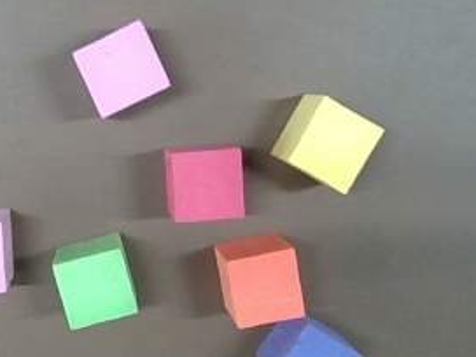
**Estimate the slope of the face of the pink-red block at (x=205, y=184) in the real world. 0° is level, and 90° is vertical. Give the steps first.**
Normal (right, down, forward): (0.21, 0.12, -0.97)
Up: (0.21, 0.13, -0.97)
Result: 0°

